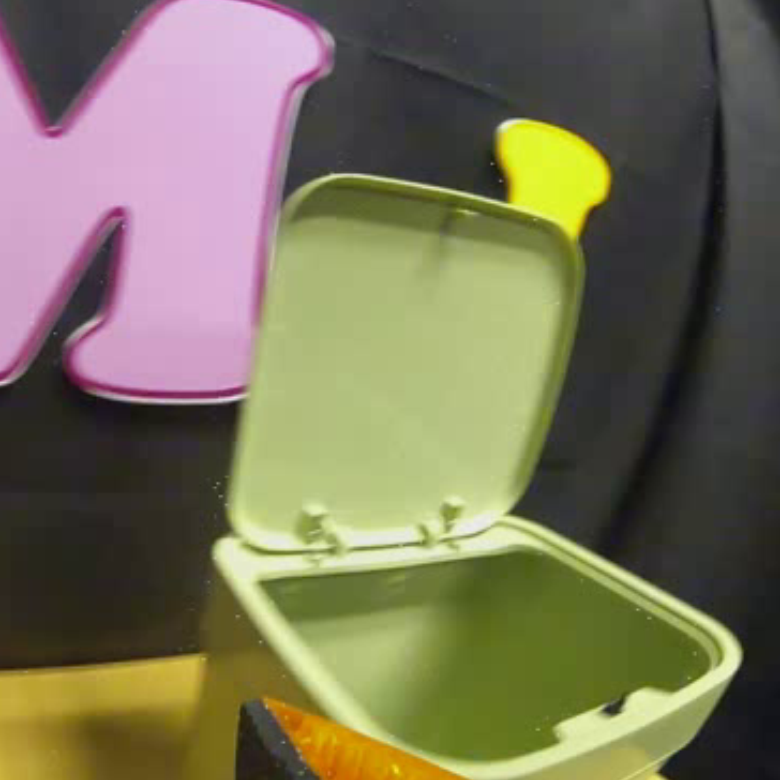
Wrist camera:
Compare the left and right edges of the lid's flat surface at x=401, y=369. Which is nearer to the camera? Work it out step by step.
Normal (right, down, forward): [0.53, 0.28, -0.80]
Result: Left.
